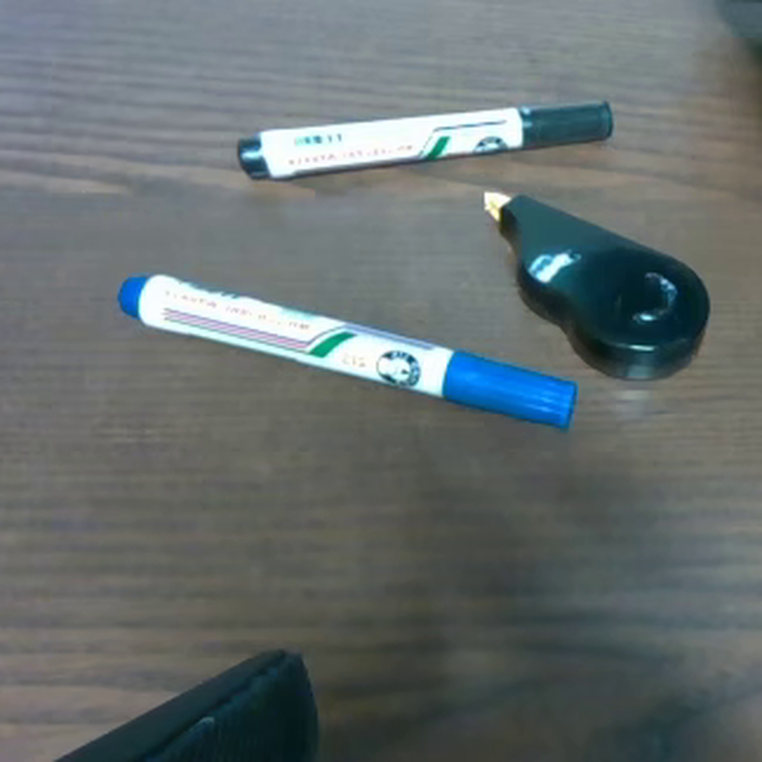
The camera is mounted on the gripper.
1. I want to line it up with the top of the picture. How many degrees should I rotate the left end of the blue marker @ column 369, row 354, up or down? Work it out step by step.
Ends: left column 120, row 291; right column 574, row 405
Result: Turn it down by 14 deg.
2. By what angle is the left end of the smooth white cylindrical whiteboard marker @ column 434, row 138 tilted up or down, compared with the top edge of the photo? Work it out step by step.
Ends: left column 238, row 160; right column 612, row 119
Result: Down by 6 deg.
